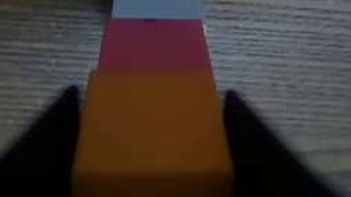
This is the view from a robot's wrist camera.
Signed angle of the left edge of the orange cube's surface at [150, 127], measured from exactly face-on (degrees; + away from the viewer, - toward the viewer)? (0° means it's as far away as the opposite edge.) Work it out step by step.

Normal (right, down, forward): (0.08, -0.72, -0.68)
Result: -4

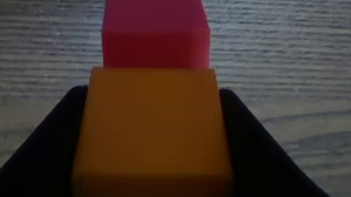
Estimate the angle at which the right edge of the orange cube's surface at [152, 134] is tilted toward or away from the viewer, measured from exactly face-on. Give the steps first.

Normal (right, down, forward): (0.04, -0.59, -0.81)
Result: 0 deg

